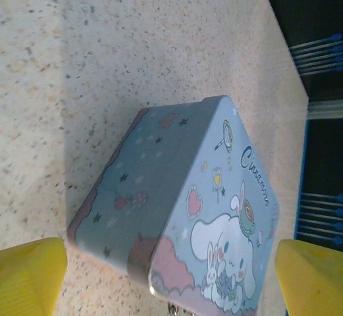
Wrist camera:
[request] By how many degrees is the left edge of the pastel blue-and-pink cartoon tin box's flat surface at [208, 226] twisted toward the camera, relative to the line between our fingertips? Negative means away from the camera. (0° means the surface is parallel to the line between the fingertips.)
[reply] 51
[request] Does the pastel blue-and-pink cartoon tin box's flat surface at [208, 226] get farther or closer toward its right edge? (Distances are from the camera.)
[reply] Farther
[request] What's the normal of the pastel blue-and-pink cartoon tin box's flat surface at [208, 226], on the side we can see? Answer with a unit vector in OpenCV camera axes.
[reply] [0.78, 0.04, -0.63]
